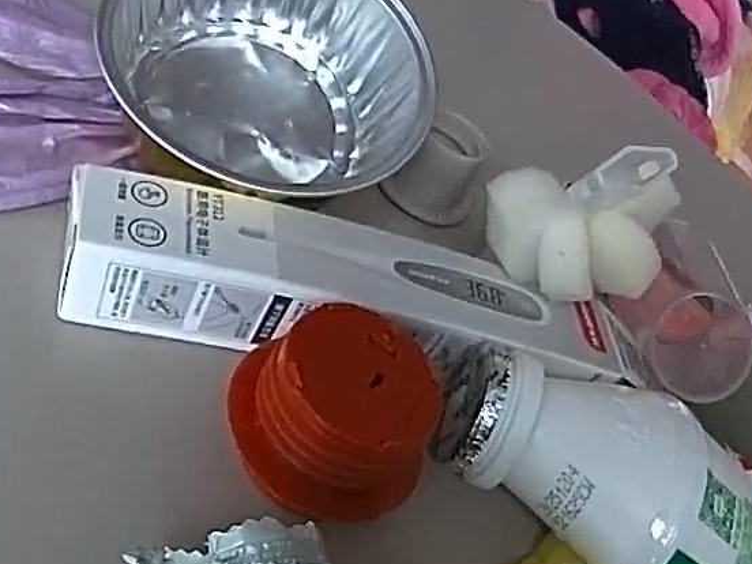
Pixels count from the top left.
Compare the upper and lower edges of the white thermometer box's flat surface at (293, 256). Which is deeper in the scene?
The upper edge.
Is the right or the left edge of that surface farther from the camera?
The right edge.
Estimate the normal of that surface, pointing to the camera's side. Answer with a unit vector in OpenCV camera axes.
[0.43, -0.62, -0.66]
